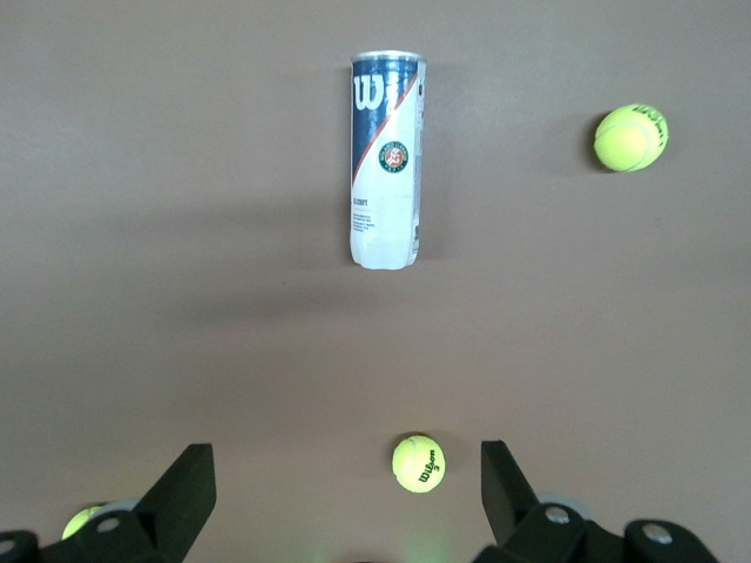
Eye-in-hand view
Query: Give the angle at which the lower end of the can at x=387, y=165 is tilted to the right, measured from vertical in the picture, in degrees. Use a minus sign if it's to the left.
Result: 0
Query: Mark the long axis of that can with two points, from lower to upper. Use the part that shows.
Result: x=386, y=269 and x=388, y=50
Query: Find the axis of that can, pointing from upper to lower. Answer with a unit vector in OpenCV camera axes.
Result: (0.00, 0.96, 0.29)
